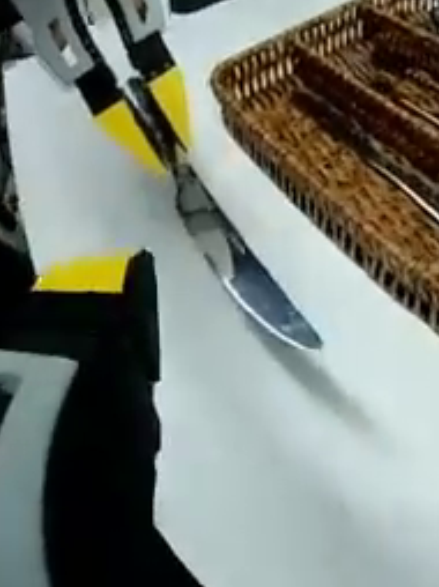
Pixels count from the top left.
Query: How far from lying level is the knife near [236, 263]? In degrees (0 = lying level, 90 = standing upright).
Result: 1°
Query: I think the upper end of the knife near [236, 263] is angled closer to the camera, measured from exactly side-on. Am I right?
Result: No
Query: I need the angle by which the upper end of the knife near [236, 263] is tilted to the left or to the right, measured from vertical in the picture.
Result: Left by 37°
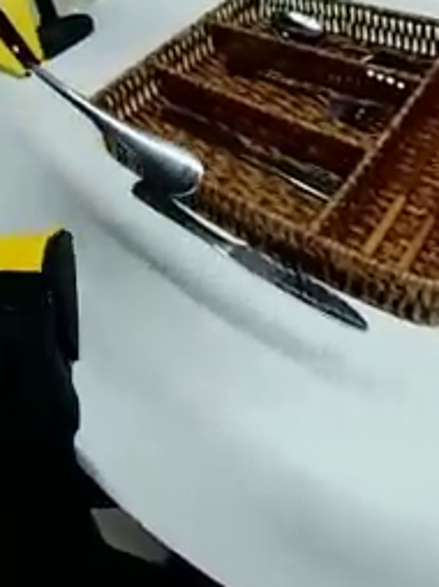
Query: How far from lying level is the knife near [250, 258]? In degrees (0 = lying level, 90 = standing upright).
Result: 1°
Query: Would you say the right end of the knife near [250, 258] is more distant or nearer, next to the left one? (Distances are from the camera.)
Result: Nearer
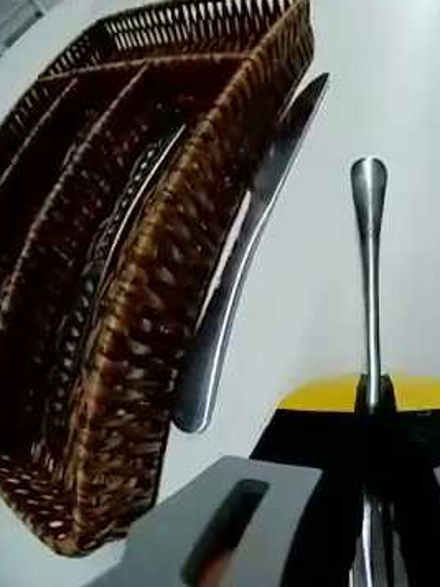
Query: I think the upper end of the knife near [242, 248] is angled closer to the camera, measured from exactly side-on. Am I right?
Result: No
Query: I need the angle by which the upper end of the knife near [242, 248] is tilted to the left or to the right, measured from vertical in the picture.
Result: Right by 21°
